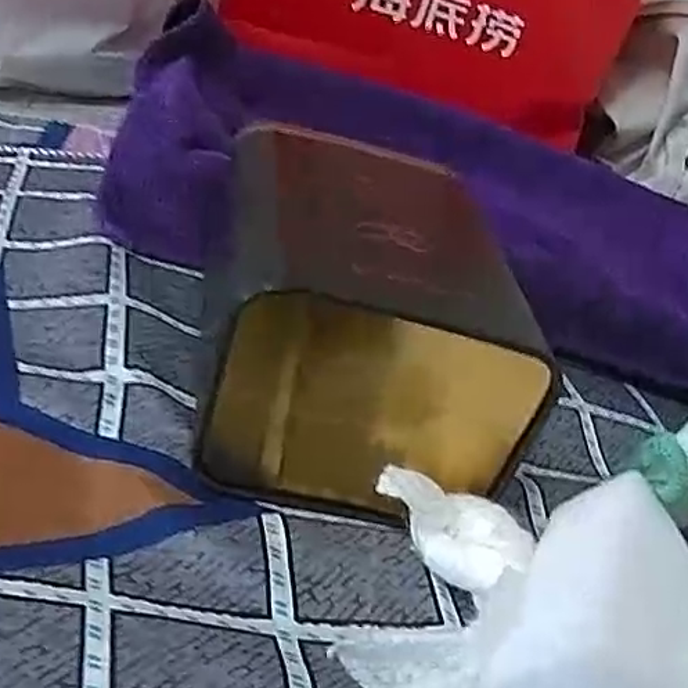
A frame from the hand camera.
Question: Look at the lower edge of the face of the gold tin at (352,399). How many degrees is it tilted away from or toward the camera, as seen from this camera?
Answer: away by 37°

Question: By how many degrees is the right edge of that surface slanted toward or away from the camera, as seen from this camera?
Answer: away by 6°

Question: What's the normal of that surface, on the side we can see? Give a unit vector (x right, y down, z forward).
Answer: x=0.08, y=0.55, z=-0.83

